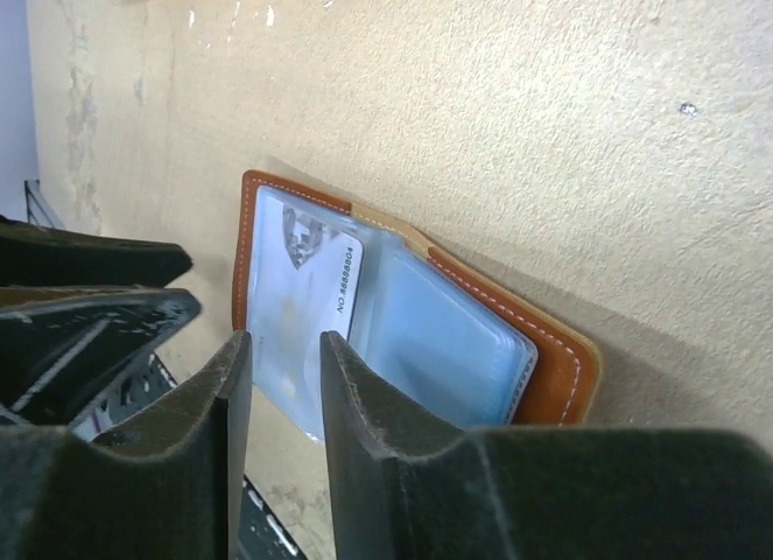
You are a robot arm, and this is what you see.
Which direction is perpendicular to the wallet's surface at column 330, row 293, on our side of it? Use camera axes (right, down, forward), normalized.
x=-0.70, y=0.16, z=-0.70
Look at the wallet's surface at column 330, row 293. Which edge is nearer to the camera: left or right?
right
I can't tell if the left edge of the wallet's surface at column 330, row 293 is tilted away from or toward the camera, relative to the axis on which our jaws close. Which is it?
away
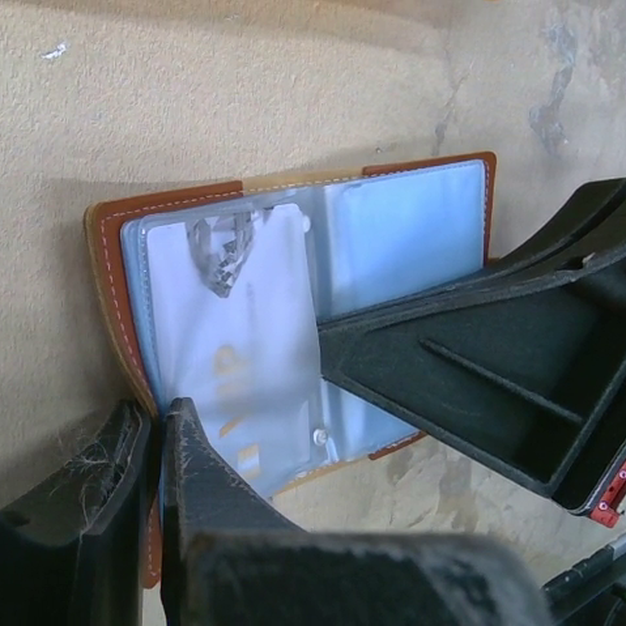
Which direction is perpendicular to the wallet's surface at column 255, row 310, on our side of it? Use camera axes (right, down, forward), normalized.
x=0.66, y=0.16, z=-0.73
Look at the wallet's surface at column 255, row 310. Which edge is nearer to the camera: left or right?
left
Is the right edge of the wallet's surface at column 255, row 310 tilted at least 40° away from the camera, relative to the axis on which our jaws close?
no
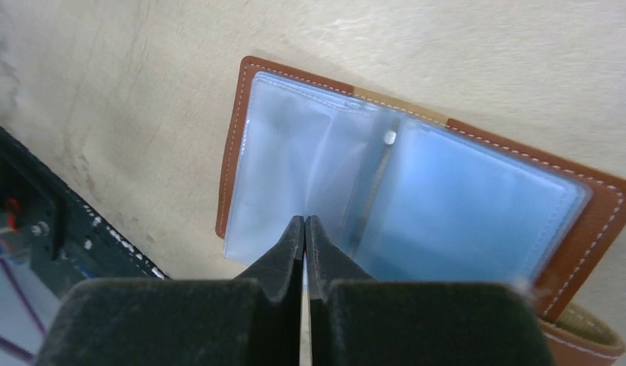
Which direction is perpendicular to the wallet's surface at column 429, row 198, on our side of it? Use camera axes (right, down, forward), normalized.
x=-0.43, y=0.19, z=-0.88
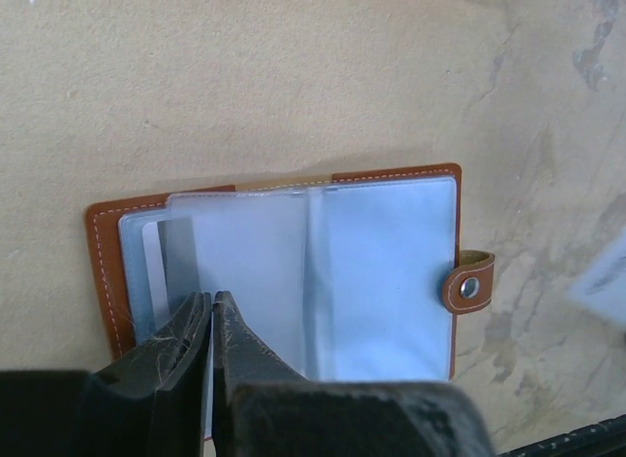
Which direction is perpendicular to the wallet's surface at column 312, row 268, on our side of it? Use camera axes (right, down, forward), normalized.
x=0.50, y=0.18, z=-0.85
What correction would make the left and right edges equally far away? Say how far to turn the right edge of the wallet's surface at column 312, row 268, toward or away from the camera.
turn it 31° toward the camera
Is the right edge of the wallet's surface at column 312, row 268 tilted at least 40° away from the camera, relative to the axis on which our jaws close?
no
